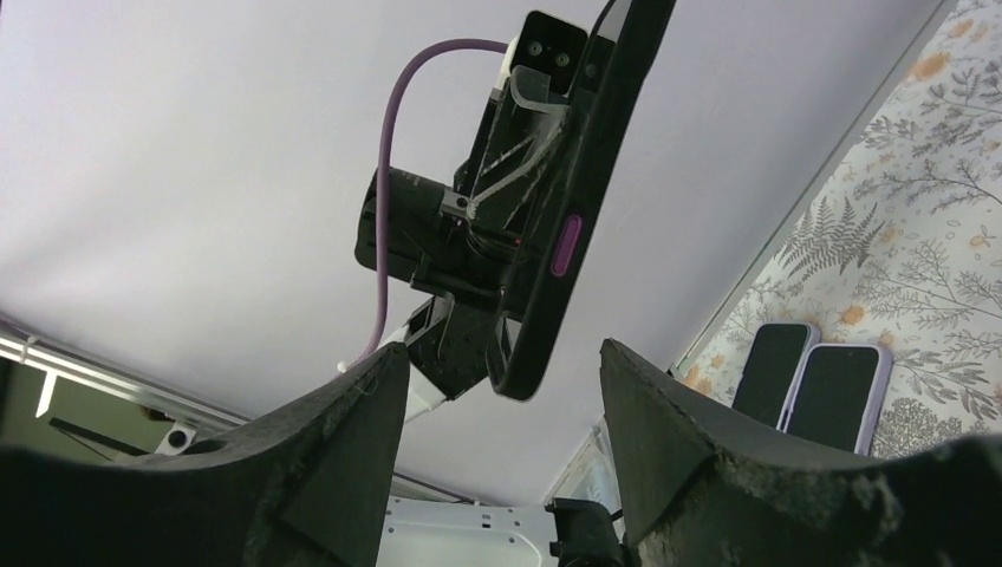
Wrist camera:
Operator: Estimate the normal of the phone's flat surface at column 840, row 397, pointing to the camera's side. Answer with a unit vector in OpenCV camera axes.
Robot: [-0.88, -0.42, -0.21]
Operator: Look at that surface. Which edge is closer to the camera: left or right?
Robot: Right.
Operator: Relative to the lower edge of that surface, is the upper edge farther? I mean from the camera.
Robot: Yes.
